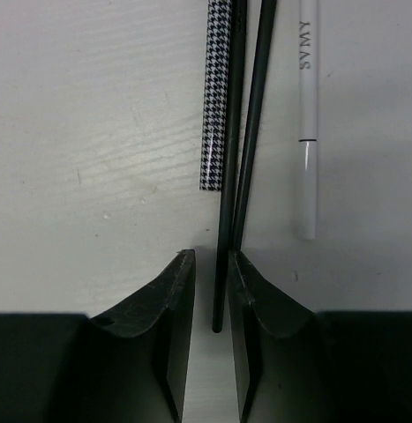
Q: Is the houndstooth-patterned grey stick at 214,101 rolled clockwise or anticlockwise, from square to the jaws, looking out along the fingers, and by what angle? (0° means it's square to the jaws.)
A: clockwise by 5°
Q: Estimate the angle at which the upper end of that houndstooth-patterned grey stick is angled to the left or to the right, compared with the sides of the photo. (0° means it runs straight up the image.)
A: to the right by 3°
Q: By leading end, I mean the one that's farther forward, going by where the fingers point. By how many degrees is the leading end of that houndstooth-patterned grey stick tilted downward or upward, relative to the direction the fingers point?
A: upward by 48°
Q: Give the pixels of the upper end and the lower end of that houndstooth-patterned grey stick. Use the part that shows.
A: 220,0 and 209,190
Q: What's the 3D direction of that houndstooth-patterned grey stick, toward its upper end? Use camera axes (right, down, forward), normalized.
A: (0.05, -0.99, -0.12)
